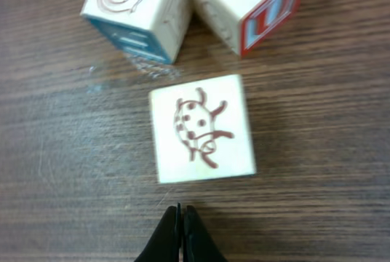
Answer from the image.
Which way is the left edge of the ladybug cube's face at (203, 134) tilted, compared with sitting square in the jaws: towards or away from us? Away from us.
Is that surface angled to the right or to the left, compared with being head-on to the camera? To the left.
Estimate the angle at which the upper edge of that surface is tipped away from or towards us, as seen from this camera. 4 degrees away from us.
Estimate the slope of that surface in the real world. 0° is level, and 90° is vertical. 2 degrees.
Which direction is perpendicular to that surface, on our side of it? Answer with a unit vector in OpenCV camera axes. x=-0.19, y=-0.08, z=-0.98
